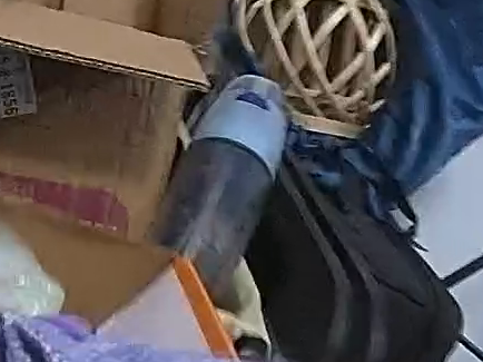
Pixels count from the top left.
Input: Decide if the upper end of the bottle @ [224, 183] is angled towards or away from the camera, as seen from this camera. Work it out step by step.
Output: Ends: upper [257, 74]; lower [189, 291]
Axis, lower to upper (right, down, forward): [0.26, -0.84, 0.48]
Result: away
